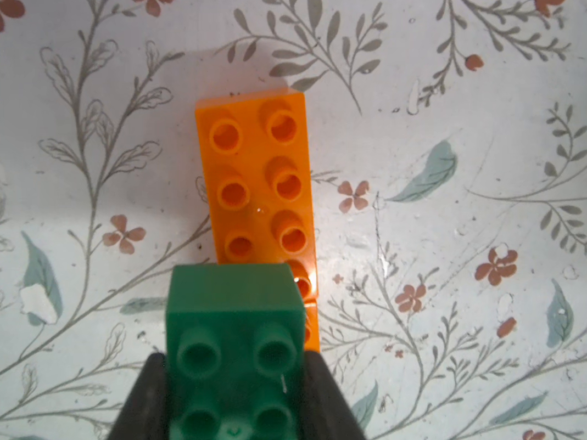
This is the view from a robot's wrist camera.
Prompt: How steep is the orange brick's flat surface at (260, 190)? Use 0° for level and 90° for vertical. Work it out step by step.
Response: Normal (right, down, forward): [0.19, 0.36, -0.91]
Up: [0.19, 0.41, -0.89]
Result: 3°

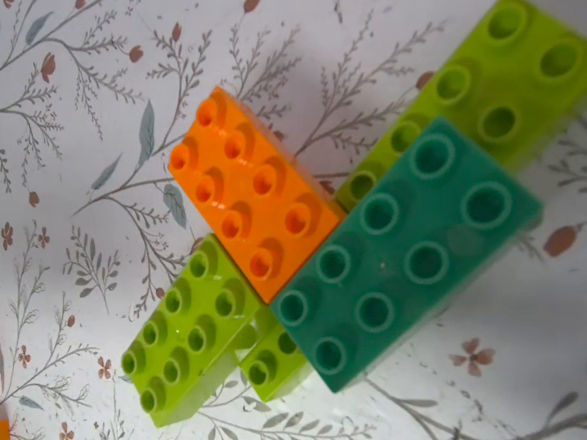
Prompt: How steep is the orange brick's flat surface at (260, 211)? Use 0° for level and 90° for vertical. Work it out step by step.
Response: Normal (right, down, forward): [-0.42, -0.18, -0.89]
Up: [-0.46, -0.16, -0.88]
Result: 2°

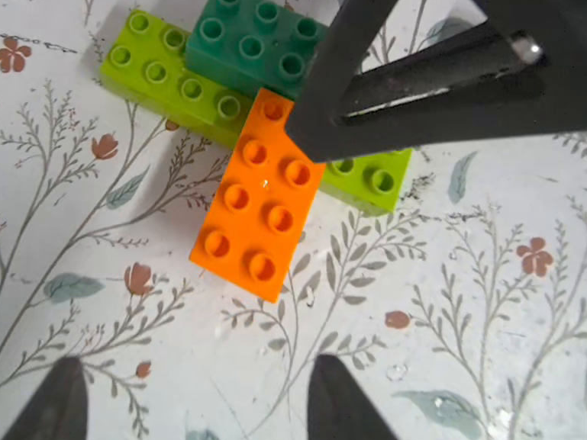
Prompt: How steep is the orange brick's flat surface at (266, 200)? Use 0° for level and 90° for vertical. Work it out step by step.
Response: Normal (right, down, forward): [0.11, -0.11, -0.99]
Up: [0.15, -0.10, -0.98]
Result: 2°

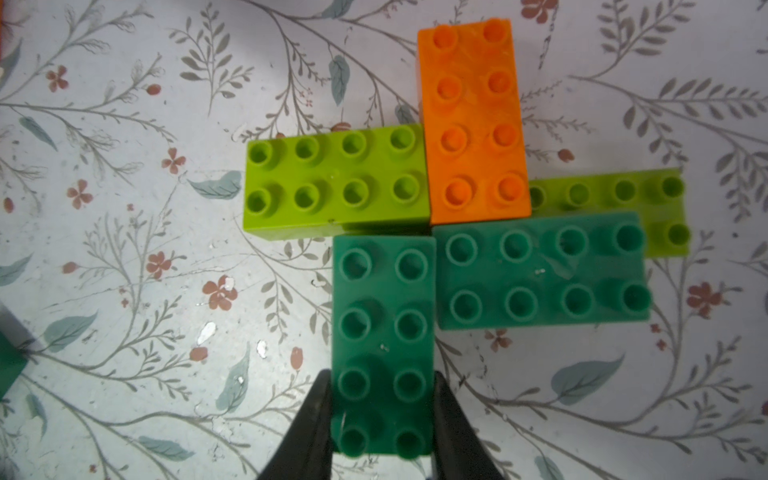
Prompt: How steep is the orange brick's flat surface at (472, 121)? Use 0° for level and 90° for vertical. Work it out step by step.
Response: Normal (right, down, forward): [-0.11, -0.04, -0.99]
Up: [-0.07, -0.04, -1.00]
Result: 2°

